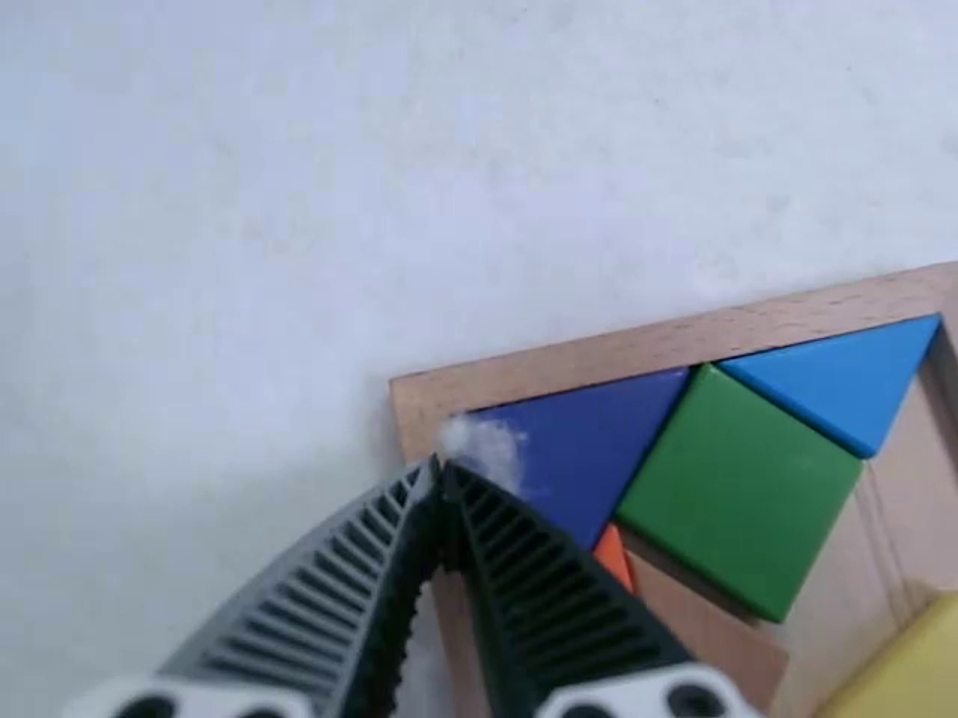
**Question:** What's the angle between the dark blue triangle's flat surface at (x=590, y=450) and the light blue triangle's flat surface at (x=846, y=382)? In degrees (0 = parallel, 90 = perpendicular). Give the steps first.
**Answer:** Normal (right, down, forward): [0.07, -0.25, -0.97]
Other normal: [0.07, -0.27, -0.96]
Result: 1 degree

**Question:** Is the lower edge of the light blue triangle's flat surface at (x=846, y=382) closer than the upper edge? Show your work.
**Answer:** Normal (right, down, forward): [0.07, -0.27, -0.96]
Result: yes

